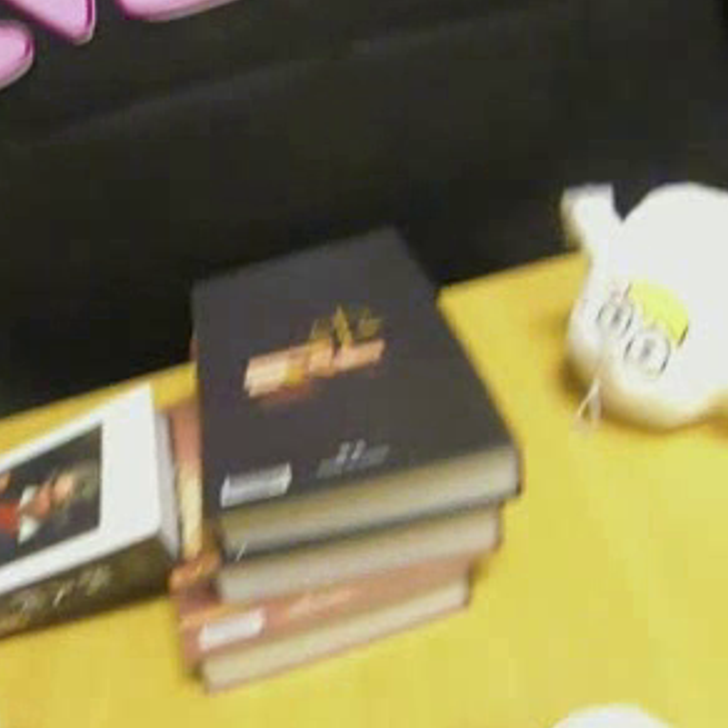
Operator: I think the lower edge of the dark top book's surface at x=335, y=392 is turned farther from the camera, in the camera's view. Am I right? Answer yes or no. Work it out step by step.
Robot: Normal (right, down, forward): [-0.20, -0.80, -0.56]
Result: no
